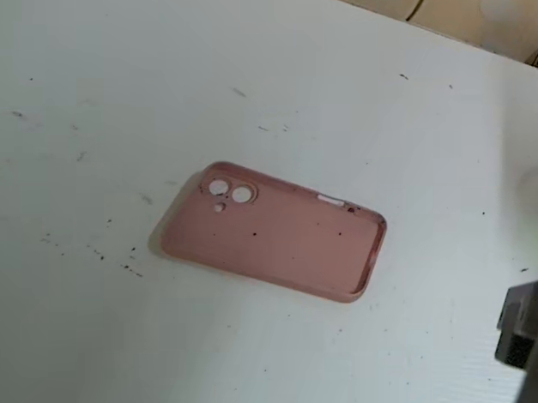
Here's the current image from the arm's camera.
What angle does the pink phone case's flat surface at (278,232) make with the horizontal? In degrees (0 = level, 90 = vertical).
1°.

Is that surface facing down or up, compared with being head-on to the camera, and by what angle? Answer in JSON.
{"direction": "up", "degrees": 31}

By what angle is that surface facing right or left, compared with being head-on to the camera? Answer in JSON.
{"direction": "right", "degrees": 9}

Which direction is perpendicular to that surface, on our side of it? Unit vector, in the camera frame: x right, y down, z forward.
[0.13, -0.55, -0.83]

